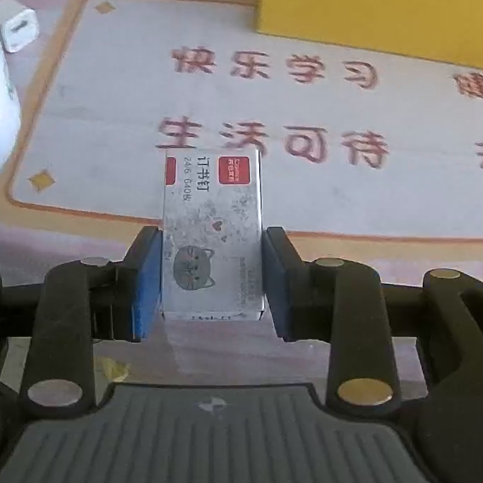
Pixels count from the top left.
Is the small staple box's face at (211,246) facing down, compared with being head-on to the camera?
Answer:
no
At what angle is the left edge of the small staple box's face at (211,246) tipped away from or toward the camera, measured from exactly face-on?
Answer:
toward by 1°
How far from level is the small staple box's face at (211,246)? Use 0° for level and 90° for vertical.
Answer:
12°
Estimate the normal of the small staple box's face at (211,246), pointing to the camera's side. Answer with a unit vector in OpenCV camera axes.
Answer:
[0.07, -0.27, -0.96]
